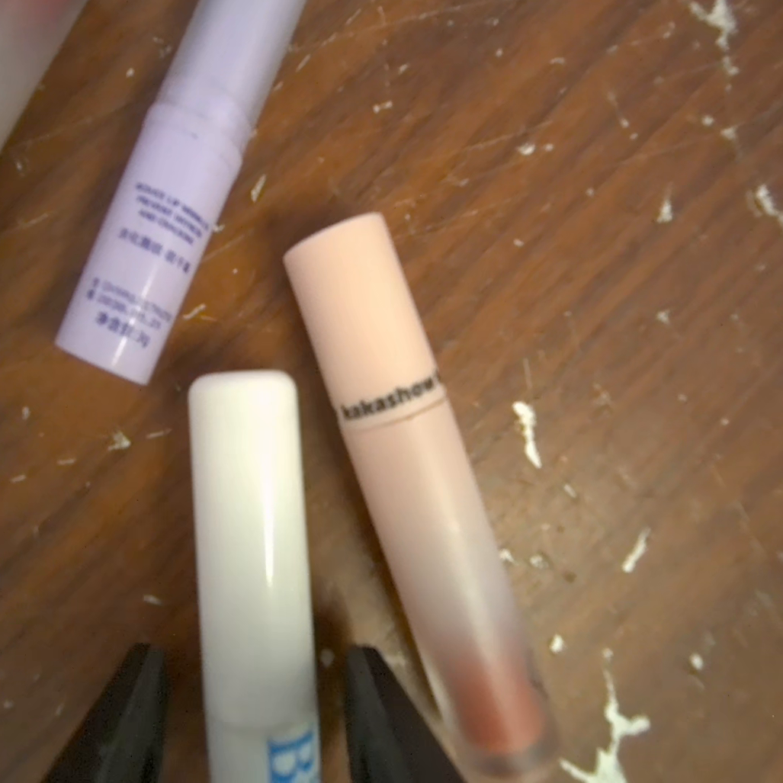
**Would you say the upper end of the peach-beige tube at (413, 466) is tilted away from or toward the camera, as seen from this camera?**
toward the camera

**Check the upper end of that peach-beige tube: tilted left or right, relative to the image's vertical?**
left

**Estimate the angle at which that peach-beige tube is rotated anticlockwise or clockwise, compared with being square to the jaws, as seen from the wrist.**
21 degrees anticlockwise

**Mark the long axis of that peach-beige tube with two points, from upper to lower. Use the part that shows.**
(335, 225) and (512, 777)

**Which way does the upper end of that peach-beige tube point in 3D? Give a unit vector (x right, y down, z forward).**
x=-0.31, y=-0.94, z=-0.17

